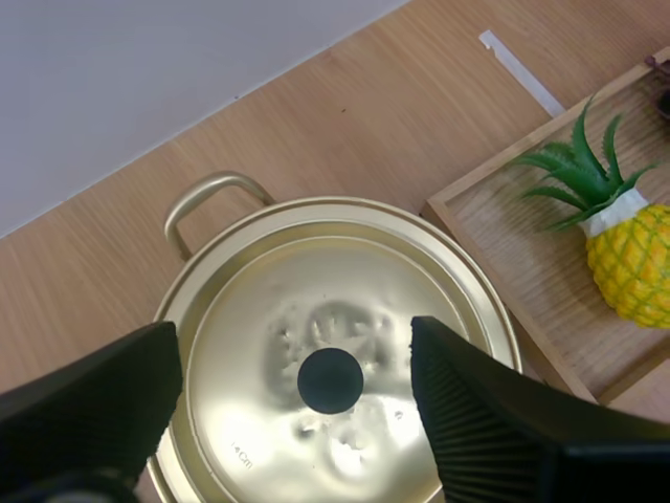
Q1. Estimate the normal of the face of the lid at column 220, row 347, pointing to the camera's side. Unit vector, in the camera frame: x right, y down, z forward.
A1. (-0.13, -0.26, -0.96)

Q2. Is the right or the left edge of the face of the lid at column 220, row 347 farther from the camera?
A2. the left edge

